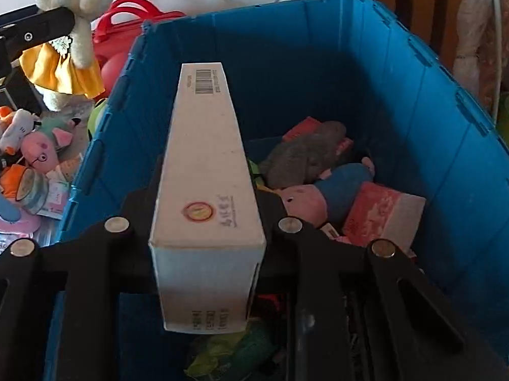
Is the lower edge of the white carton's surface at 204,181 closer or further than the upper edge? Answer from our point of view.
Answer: Closer
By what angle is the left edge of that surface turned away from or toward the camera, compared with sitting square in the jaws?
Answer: Away by 1°
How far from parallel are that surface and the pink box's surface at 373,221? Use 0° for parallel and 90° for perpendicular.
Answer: 75°
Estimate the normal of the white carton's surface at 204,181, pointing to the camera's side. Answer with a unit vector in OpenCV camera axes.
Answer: [0.08, -0.75, -0.66]
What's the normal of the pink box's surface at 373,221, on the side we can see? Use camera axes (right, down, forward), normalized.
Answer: [-0.94, -0.31, -0.16]
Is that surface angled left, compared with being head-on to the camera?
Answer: Yes
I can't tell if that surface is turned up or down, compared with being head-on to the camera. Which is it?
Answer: Up
